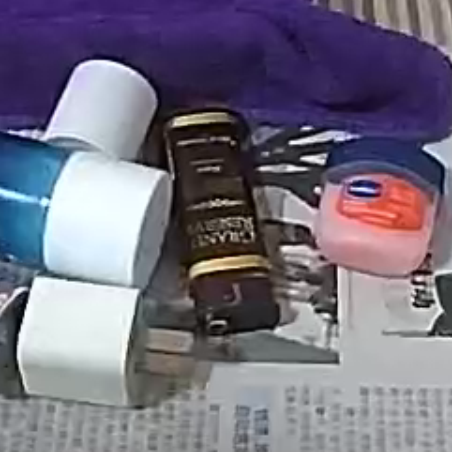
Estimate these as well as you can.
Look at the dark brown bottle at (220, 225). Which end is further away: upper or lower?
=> upper
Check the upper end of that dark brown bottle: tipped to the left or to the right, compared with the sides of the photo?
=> left
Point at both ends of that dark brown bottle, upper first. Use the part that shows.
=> (201, 110) and (240, 340)
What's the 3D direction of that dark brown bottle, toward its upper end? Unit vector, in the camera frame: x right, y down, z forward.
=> (-0.14, -0.80, 0.59)
